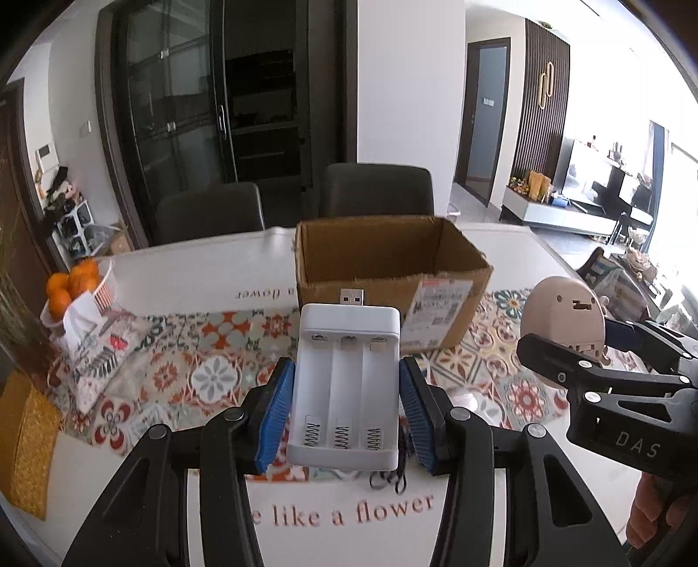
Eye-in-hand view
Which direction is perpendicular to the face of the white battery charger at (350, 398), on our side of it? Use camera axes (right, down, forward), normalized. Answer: [0.03, -0.52, -0.86]
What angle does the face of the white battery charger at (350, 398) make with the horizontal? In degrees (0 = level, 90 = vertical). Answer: 20 degrees
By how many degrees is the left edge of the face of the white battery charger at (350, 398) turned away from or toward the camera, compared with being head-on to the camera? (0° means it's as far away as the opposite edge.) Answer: Toward by 2 degrees
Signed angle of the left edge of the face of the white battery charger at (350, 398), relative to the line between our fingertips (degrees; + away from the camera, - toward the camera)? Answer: 0
